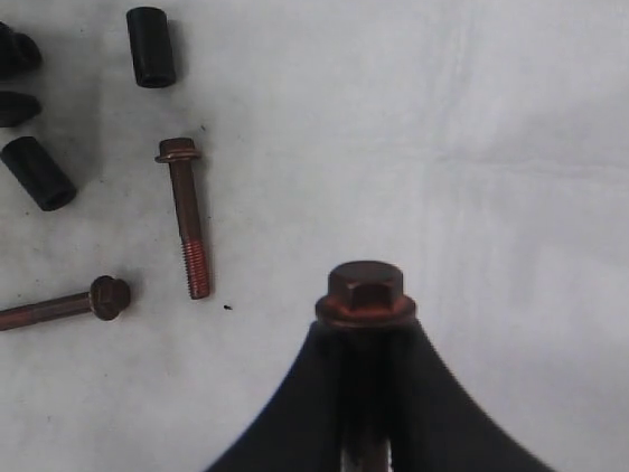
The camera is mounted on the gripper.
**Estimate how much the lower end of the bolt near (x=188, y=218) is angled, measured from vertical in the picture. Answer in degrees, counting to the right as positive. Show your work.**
Ends: lower (x=202, y=298); upper (x=175, y=139)
Result: 9

